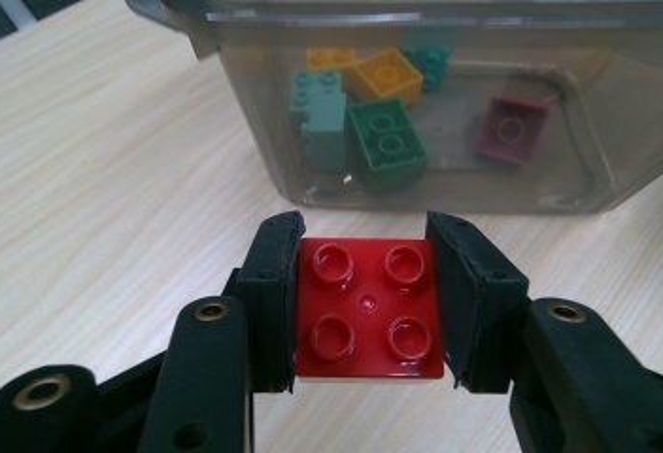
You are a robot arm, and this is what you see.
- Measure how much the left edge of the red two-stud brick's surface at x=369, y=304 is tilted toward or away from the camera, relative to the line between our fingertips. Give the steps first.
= Normal (right, down, forward): x=0.06, y=-0.46, z=-0.89
Line between the fingertips: x=1.00, y=0.00, z=0.01
Result: 3° toward
